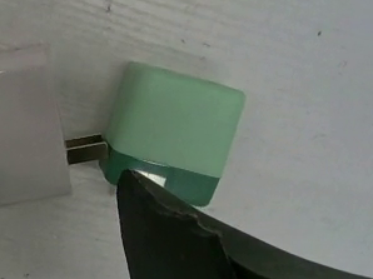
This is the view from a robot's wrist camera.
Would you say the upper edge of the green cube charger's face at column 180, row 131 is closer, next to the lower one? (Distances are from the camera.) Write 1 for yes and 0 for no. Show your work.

Normal (right, down, forward): [0.33, 0.19, -0.92]
Result: 1

